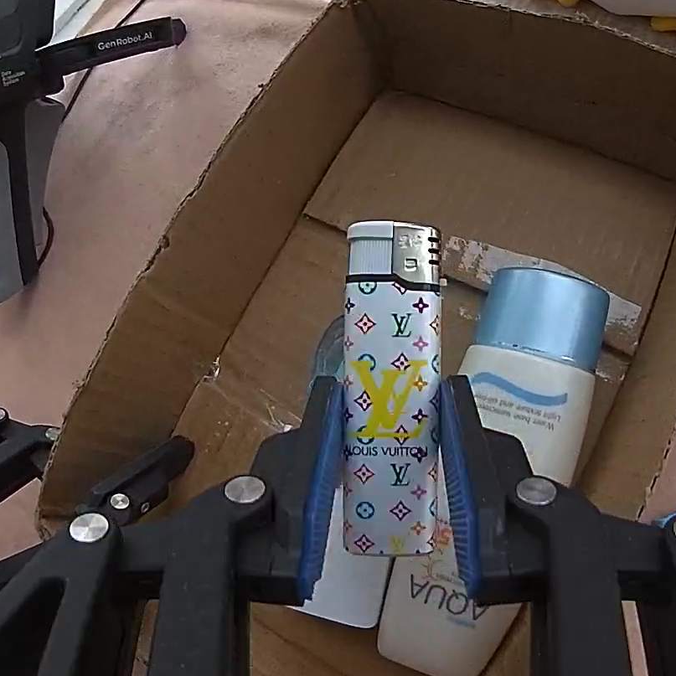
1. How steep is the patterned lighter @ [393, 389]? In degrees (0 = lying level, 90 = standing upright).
11 degrees
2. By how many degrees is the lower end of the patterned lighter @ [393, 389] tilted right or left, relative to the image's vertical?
0 degrees
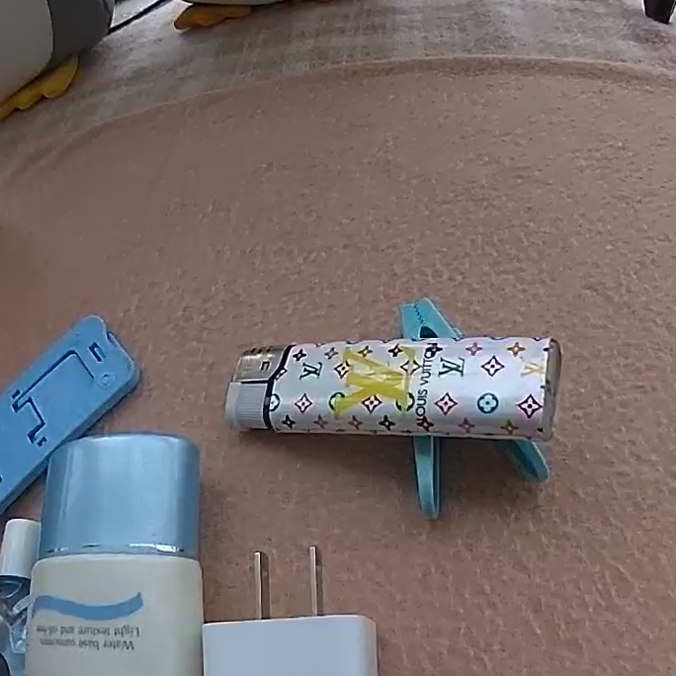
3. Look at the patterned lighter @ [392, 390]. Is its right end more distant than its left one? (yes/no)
no
